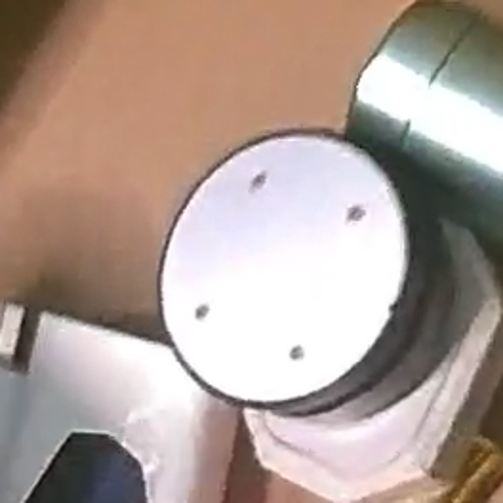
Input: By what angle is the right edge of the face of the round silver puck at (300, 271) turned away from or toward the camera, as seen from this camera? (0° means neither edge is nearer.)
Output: 26° toward the camera.
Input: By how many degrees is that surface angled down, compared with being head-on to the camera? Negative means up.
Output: -15
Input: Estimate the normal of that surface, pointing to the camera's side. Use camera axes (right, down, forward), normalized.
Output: [-0.46, -0.25, -0.85]
